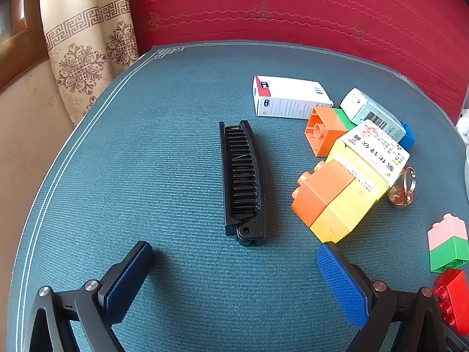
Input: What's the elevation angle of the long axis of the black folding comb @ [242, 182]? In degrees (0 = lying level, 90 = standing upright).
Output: 2 deg
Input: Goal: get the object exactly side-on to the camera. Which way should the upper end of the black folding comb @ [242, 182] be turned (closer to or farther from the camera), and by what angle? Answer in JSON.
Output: {"turn": "closer", "degrees": 39}
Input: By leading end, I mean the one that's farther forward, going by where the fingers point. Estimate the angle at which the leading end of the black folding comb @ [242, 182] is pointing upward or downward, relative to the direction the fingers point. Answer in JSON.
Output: {"direction": "up", "degrees": 41}
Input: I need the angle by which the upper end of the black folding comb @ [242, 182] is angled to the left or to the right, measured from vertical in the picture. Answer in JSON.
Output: {"direction": "left", "degrees": 6}
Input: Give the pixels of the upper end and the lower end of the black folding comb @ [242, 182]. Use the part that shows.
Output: [235, 119] and [248, 245]
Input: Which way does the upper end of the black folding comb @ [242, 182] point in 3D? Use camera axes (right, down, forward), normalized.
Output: [-0.06, -0.80, 0.59]
